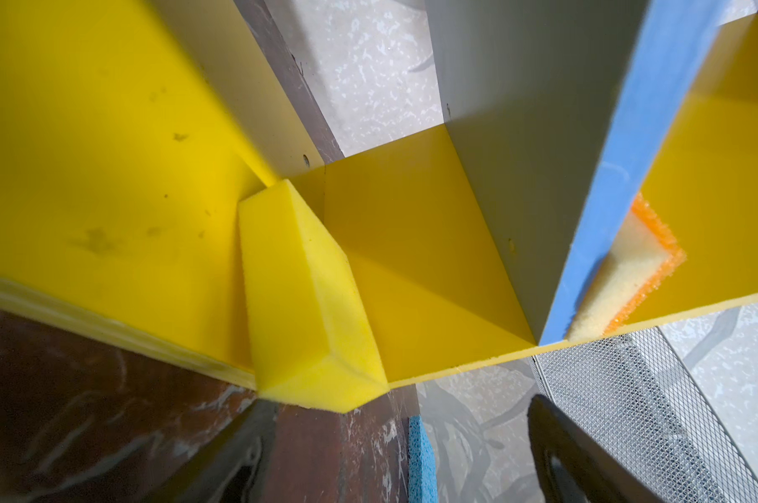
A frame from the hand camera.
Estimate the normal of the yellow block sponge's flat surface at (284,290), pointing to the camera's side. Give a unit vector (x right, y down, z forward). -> (-0.27, -0.47, -0.84)
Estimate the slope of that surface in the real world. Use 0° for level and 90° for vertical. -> 87 deg
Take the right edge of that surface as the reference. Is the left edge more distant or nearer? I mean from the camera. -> more distant
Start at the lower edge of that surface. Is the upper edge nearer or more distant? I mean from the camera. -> more distant
